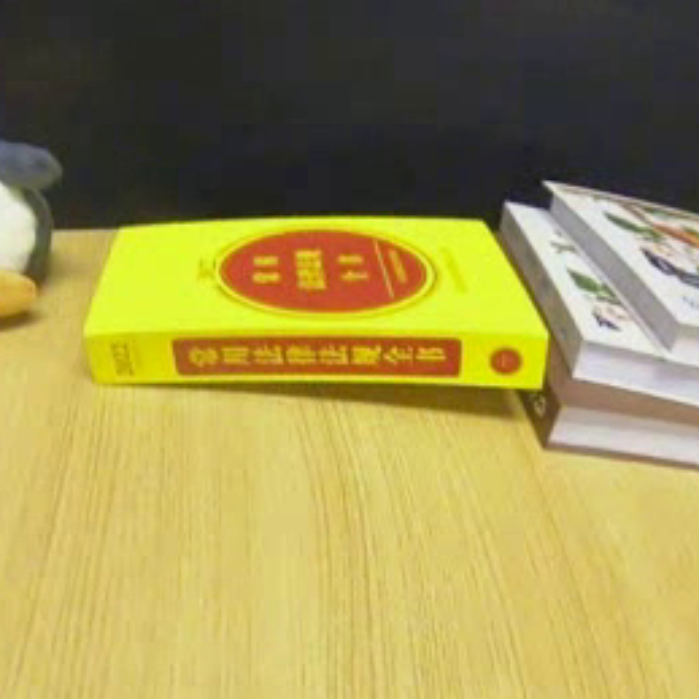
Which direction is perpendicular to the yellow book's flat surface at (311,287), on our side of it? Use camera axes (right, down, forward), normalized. (-0.01, -0.84, -0.54)
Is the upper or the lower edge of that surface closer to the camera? lower
